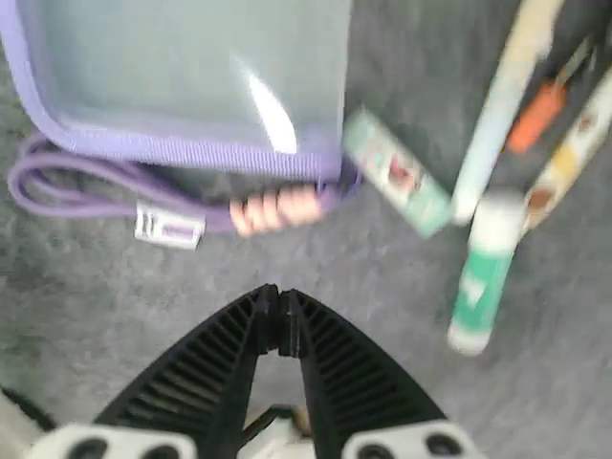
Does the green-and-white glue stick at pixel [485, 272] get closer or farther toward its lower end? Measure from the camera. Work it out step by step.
Ends: lower [465, 354]; upper [505, 190]
Axis, upper to lower (right, down, forward): (-0.02, 0.89, 0.45)
Result: Farther.
